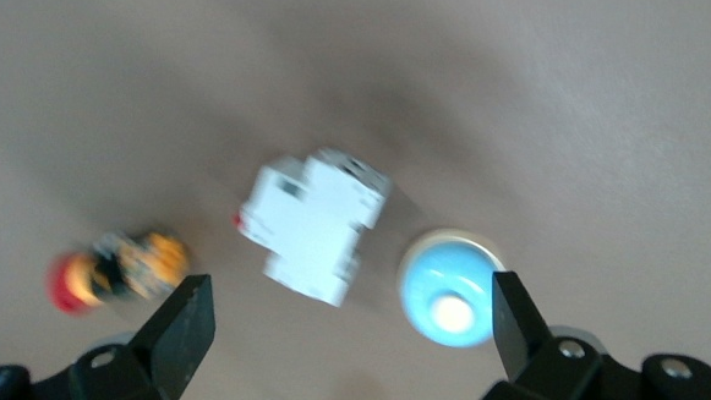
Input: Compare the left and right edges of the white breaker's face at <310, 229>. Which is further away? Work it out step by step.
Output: Normal (right, down, forward): x=-0.23, y=0.28, z=-0.93
Result: left
